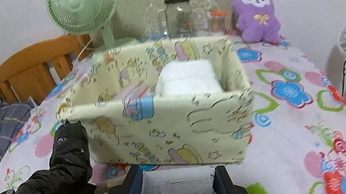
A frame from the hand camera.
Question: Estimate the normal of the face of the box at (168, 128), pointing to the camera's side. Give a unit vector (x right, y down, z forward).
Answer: (-0.09, 0.59, -0.80)

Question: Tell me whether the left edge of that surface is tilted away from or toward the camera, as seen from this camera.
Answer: away from the camera

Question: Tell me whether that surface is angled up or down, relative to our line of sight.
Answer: down

